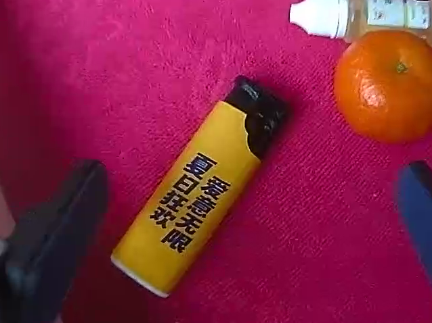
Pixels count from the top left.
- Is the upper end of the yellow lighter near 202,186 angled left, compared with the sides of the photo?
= No.
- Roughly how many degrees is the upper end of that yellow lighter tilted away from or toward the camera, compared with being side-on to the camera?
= 4° away.
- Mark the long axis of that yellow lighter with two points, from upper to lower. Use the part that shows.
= 264,86 and 139,284
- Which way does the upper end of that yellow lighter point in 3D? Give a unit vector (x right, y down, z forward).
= x=0.53, y=-0.84, z=0.14
